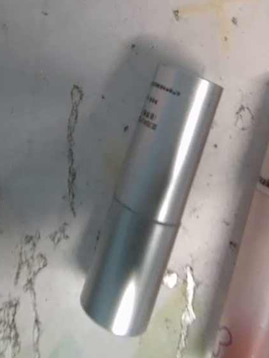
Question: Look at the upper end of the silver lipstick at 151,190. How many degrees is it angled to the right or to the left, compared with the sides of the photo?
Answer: to the right by 17°

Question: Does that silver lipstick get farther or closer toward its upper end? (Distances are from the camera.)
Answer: closer

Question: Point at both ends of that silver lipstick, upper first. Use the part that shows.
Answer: 187,71 and 108,330

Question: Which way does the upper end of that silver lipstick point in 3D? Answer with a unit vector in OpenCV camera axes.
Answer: (0.31, -0.89, -0.33)

